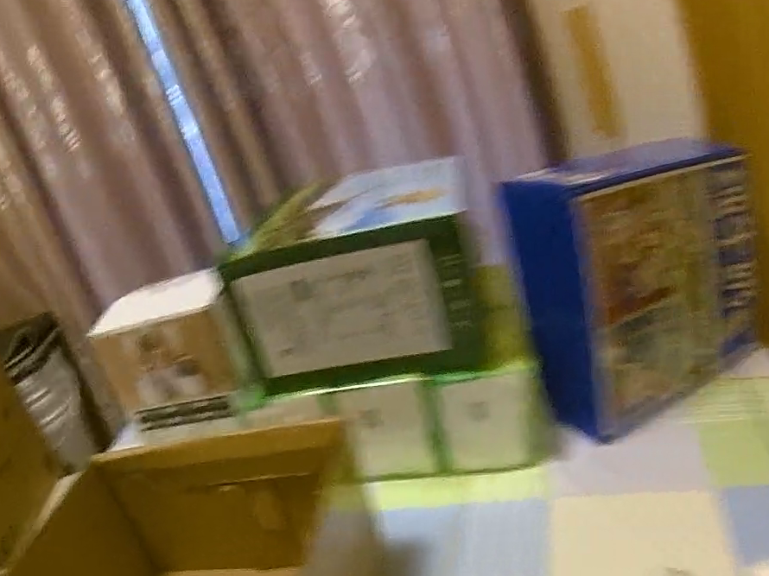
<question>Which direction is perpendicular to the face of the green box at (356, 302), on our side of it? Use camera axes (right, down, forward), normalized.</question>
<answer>(-0.10, 0.34, -0.93)</answer>
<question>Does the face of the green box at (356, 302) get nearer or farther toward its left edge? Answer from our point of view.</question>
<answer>farther</answer>
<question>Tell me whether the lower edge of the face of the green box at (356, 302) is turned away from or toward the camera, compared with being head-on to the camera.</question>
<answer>away</answer>
